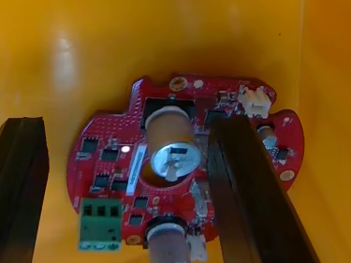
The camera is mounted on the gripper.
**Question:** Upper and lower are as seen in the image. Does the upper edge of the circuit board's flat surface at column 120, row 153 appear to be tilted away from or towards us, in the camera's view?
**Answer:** Towards

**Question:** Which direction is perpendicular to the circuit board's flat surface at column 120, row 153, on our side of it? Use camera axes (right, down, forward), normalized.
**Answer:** [0.20, 0.73, -0.65]

